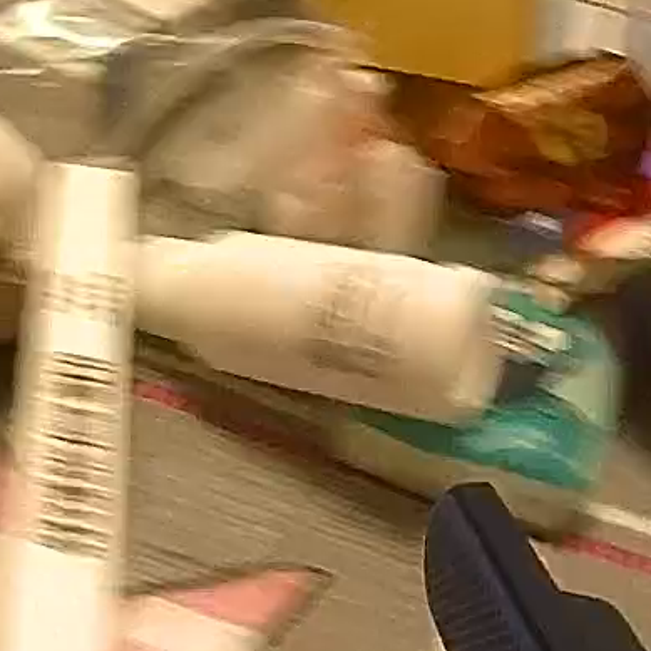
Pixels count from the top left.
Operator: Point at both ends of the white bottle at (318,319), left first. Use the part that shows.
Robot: (132,283) and (503,354)
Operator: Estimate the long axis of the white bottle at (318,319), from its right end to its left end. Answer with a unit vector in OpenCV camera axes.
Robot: (-0.89, -0.18, 0.42)
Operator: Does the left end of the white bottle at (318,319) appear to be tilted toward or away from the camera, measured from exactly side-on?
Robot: Away.
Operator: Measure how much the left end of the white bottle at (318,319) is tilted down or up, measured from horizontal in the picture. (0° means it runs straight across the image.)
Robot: 11° up.
